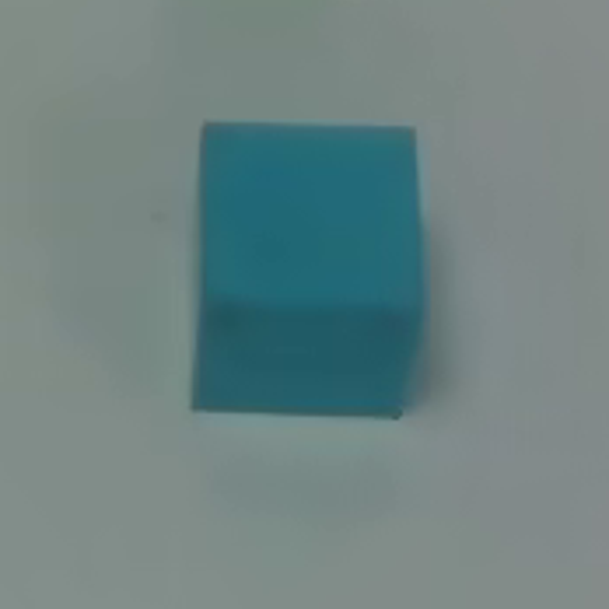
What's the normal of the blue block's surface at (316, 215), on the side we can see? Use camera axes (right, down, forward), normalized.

x=0.10, y=-0.58, z=-0.81

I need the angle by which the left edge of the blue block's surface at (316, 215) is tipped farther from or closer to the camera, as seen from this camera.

8 degrees closer

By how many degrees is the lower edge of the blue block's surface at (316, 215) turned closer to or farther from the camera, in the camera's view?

38 degrees closer

